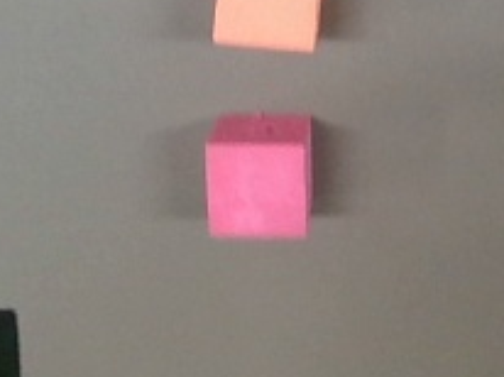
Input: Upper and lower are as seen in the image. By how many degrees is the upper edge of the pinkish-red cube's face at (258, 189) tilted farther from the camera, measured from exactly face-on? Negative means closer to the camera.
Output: -21
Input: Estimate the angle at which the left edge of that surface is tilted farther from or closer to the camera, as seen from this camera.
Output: farther from the camera by 8°
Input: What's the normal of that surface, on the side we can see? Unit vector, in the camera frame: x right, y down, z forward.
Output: (-0.13, 0.35, -0.93)
